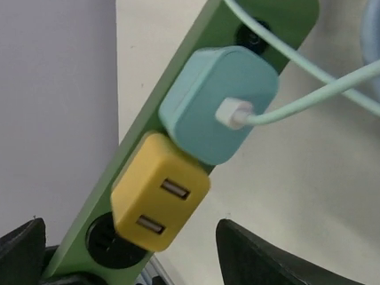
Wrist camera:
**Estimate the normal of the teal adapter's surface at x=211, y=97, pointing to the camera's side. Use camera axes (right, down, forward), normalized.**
x=0.17, y=0.26, z=-0.95

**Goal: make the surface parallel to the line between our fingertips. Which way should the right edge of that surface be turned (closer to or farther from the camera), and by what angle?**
turn it closer to the camera by 1 degree

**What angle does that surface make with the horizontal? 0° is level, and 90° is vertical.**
68 degrees

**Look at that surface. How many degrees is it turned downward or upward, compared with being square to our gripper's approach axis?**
upward by 28 degrees

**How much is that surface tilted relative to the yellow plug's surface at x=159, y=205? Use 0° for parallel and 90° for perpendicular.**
7 degrees

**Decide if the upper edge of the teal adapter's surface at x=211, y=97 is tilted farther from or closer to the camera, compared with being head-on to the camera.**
closer to the camera

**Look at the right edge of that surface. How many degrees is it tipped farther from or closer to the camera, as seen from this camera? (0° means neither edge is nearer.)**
farther from the camera by 13 degrees

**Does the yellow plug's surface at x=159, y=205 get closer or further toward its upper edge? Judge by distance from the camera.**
closer

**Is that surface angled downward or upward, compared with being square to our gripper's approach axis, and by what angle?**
upward by 22 degrees

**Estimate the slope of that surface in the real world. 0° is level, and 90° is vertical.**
65 degrees

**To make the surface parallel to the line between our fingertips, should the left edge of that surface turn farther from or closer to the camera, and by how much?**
turn it closer to the camera by 1 degree

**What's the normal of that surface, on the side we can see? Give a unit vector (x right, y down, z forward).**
x=0.12, y=0.37, z=-0.92

